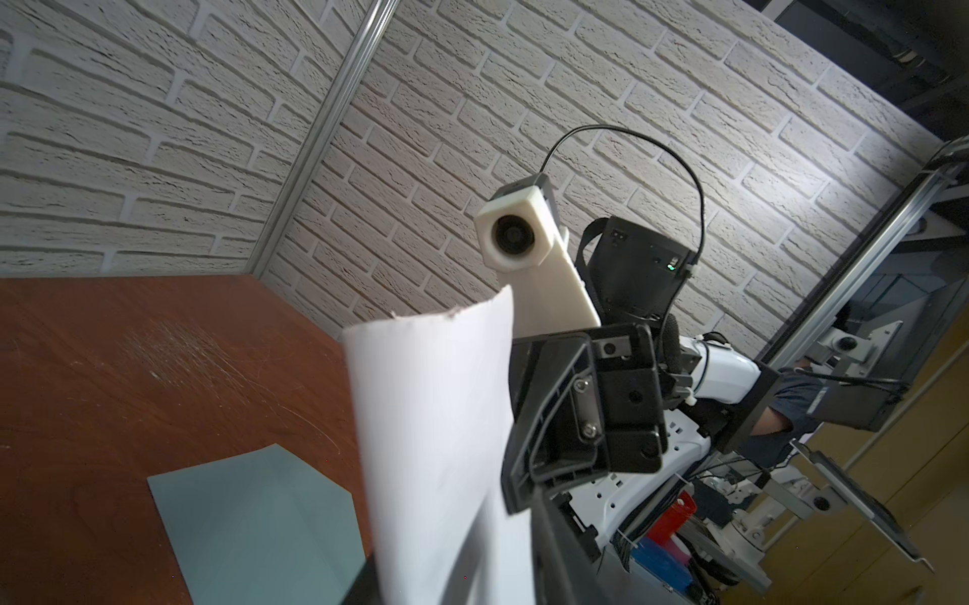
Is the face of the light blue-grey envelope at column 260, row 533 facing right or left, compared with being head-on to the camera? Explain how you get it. Normal (right, down, forward): [0.56, -0.82, -0.14]
Result: Right.
